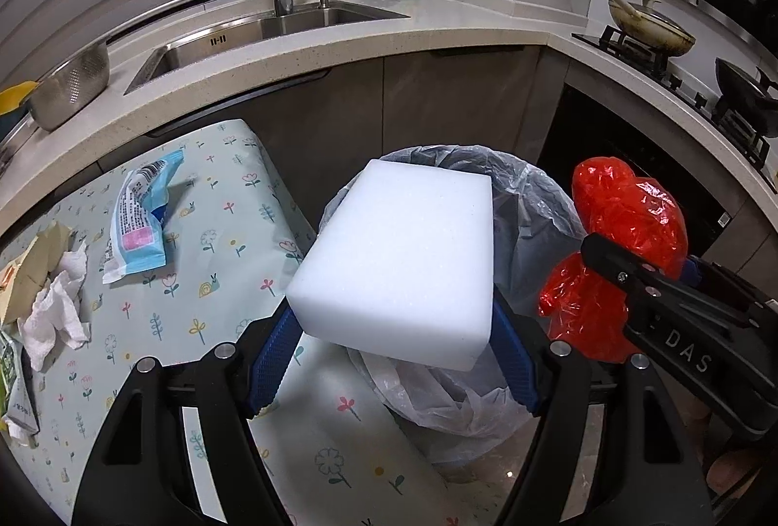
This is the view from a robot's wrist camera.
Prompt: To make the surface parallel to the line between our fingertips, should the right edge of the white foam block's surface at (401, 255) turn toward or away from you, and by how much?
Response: 0 deg.

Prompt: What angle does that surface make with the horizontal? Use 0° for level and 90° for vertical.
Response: 8 deg.

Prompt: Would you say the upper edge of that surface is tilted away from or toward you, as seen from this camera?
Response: Away from me.

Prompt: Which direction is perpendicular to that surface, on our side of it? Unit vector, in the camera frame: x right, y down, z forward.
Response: [0.01, -0.65, -0.76]

